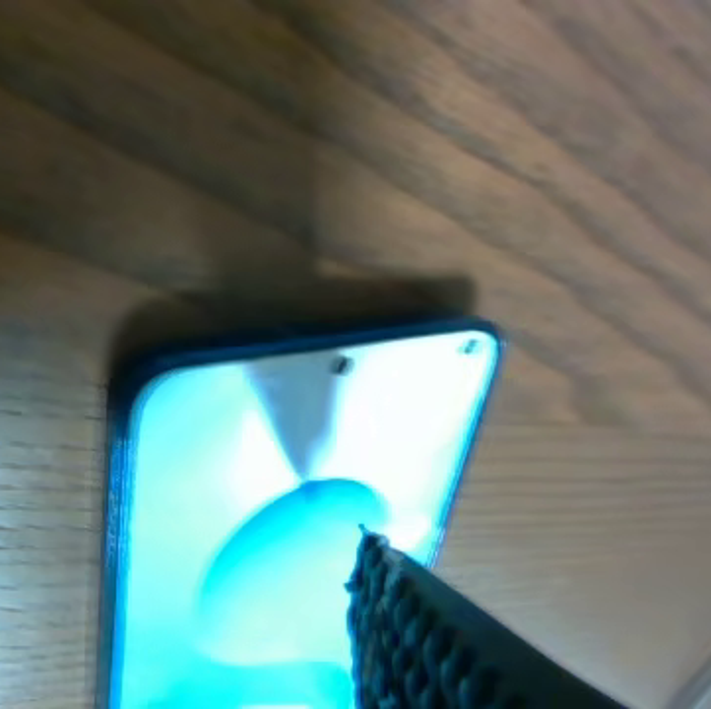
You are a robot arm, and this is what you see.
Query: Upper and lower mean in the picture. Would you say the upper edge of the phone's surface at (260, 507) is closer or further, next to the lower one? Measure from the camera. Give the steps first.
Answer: Normal (right, down, forward): (0.60, 0.41, -0.69)
Result: closer
